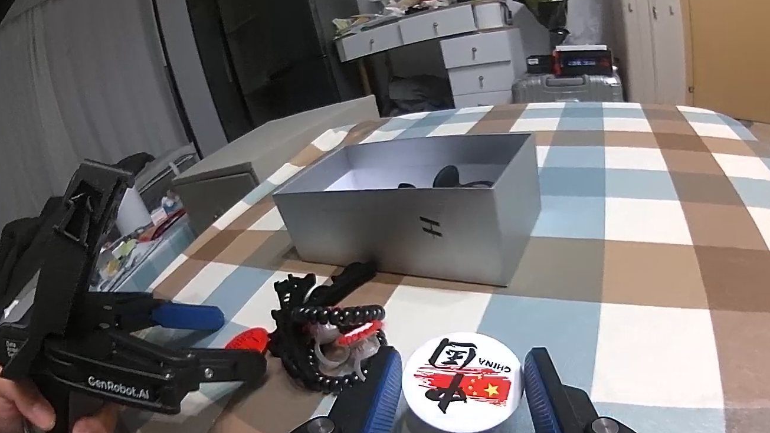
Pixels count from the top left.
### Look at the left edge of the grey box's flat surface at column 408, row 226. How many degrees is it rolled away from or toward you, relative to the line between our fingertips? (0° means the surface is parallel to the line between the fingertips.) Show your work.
Normal (right, down, forward): [-0.53, 0.50, -0.69]
Line between the fingertips: [0.98, -0.01, -0.22]
Result: away from me by 22°

